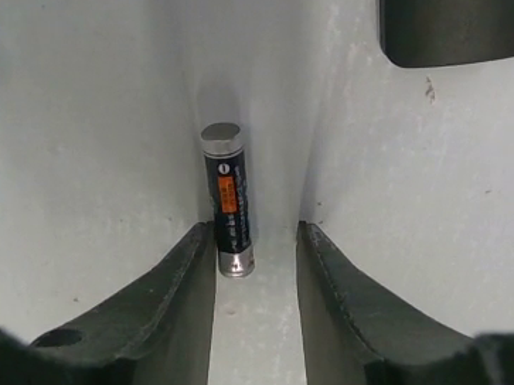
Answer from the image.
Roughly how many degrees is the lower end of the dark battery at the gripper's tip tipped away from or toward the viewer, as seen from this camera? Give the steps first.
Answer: Ends: lower (x=237, y=277); upper (x=222, y=122)
Axis, upper to lower (right, down, forward): (0.05, 0.83, 0.55)
Result: 35 deg away
